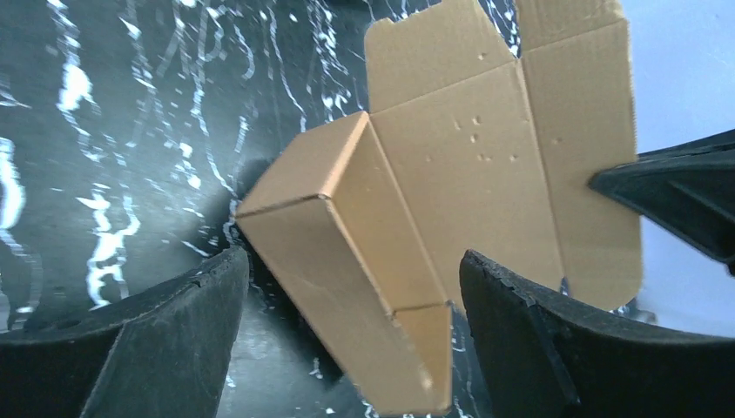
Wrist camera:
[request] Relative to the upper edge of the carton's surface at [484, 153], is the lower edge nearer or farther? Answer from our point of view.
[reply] Farther.
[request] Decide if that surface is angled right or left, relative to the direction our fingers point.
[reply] Left.
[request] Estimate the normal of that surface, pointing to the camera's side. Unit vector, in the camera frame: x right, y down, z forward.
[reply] (-0.18, 0.54, -0.83)
